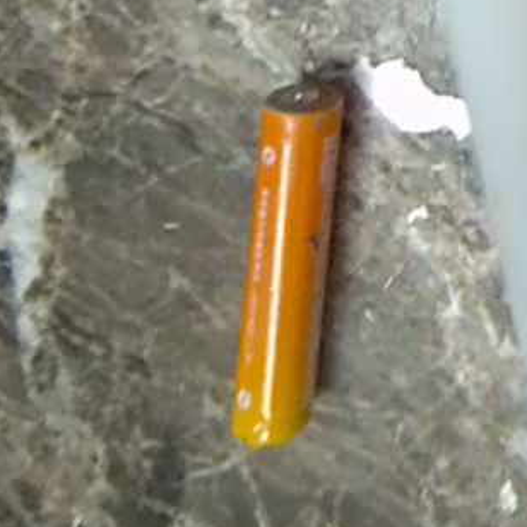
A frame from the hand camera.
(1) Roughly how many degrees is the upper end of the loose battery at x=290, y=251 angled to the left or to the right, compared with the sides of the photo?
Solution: right by 6°
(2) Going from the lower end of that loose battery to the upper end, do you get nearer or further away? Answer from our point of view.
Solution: nearer
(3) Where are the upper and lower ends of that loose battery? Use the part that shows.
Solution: x=310, y=76 and x=268, y=449
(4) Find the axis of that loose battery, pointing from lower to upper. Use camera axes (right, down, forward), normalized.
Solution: (0.02, -0.89, -0.45)
